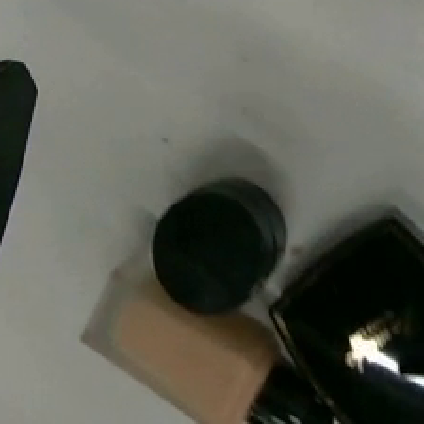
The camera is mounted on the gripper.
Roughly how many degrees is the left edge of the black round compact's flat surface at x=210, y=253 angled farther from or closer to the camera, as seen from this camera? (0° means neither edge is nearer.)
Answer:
Farther from the camera by 18 degrees.
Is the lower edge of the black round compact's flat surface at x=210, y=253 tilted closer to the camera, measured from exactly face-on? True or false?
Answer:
False.
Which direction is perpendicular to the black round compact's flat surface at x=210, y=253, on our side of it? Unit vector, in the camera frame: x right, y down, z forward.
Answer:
x=-0.30, y=0.22, z=-0.93
